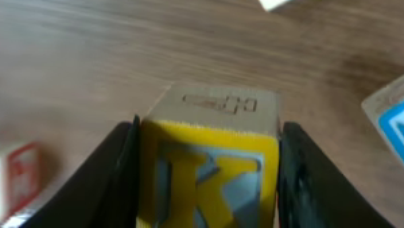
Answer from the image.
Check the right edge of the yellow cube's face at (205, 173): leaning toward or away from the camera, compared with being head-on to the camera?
toward
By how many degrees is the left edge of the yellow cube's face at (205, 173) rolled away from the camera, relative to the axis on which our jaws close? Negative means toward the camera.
7
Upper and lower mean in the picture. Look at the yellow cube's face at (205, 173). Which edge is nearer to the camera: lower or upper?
upper
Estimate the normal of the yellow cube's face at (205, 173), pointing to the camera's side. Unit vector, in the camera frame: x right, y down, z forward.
x=-0.14, y=0.31, z=-0.94
